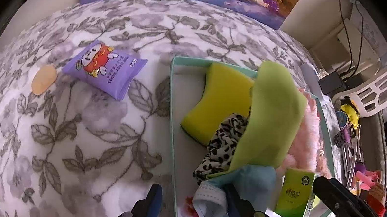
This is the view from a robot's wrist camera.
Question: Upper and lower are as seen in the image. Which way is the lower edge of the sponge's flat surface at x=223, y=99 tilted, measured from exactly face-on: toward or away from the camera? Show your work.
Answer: Normal (right, down, forward): x=0.23, y=-0.44, z=-0.87
Result: toward the camera

